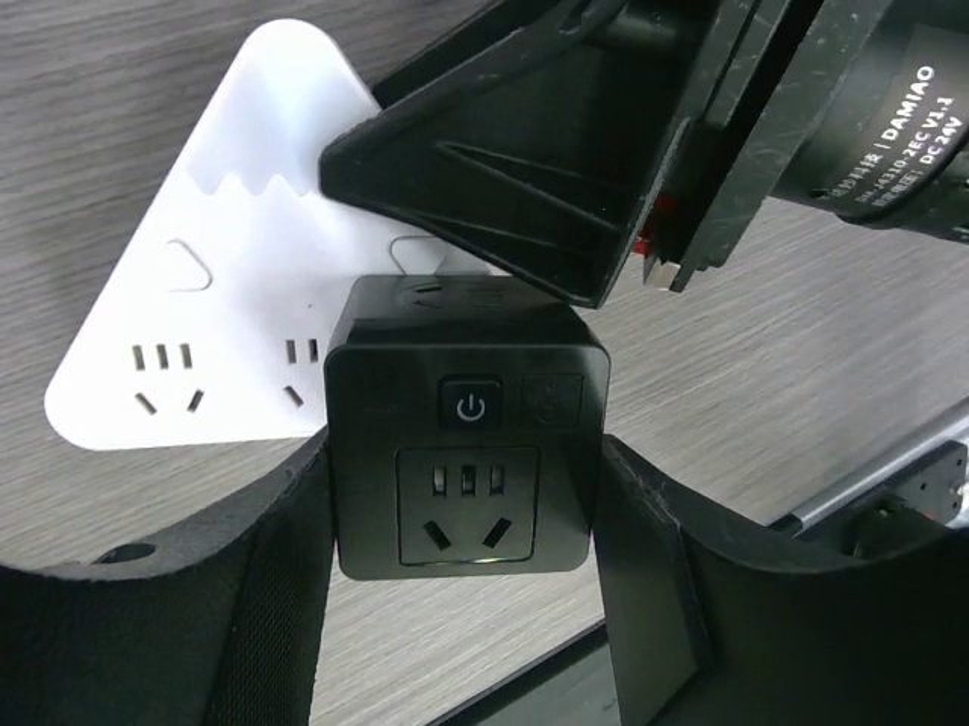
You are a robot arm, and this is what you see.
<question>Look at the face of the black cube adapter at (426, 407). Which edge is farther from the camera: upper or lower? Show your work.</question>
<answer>Normal (right, down, forward): (0.07, 0.24, -0.97)
Result: the lower edge</answer>
